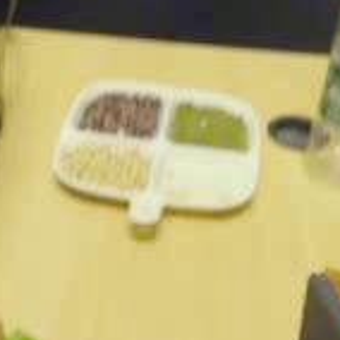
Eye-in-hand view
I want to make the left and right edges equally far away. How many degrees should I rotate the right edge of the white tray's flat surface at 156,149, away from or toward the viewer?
Turn it toward the viewer by 7°
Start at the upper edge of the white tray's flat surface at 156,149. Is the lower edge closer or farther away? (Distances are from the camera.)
Closer
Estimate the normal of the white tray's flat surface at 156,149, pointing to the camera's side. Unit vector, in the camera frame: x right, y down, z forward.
[0.11, -0.66, -0.74]
